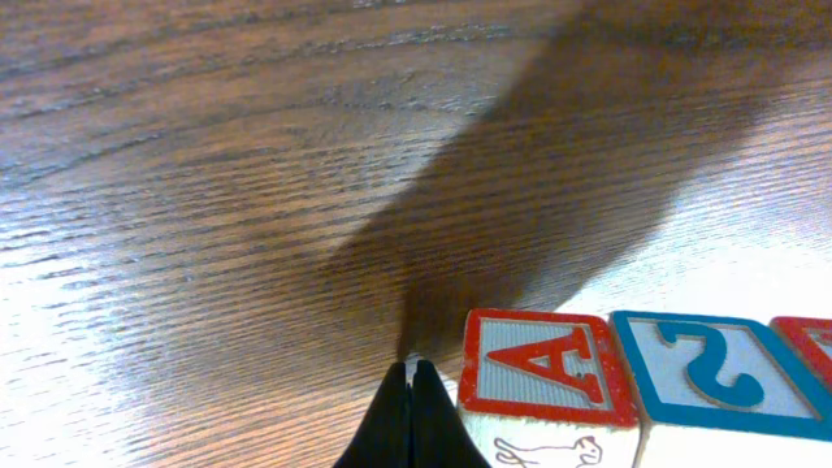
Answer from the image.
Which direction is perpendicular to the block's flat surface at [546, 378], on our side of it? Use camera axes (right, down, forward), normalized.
(-0.02, -0.86, -0.50)

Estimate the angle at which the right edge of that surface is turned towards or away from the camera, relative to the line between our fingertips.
towards by 1 degree

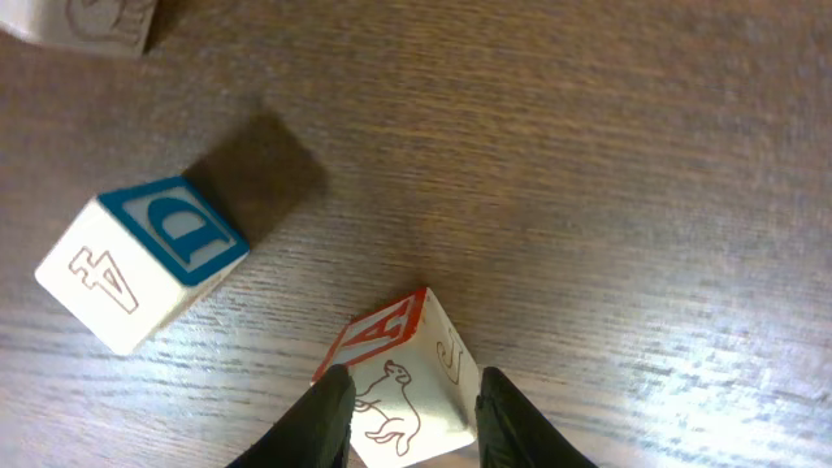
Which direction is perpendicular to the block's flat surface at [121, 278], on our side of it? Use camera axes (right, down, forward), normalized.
(-0.12, 0.30, -0.95)

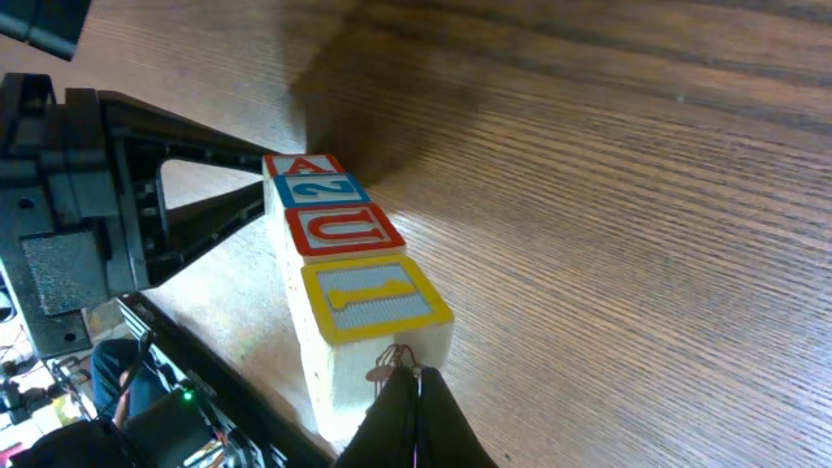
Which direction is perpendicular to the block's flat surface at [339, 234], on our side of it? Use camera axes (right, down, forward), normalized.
(0.11, -0.87, -0.48)

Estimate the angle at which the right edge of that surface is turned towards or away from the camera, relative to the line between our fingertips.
away by 6 degrees

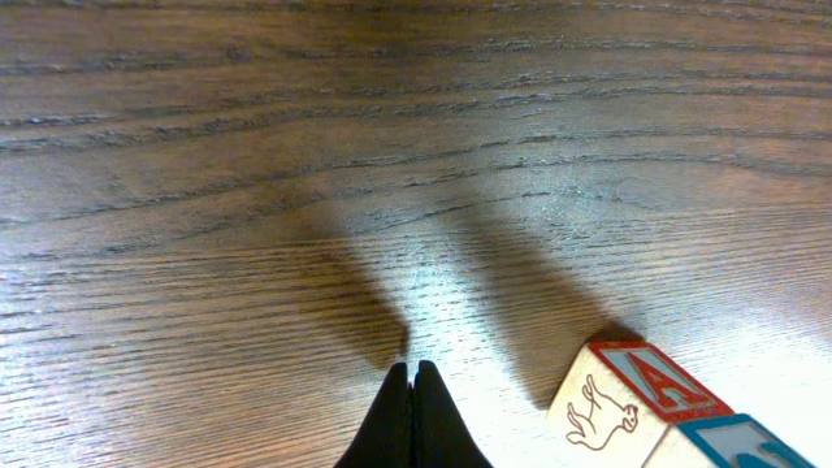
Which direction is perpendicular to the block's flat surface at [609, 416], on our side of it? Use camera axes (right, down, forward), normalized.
(-0.94, -0.07, -0.35)

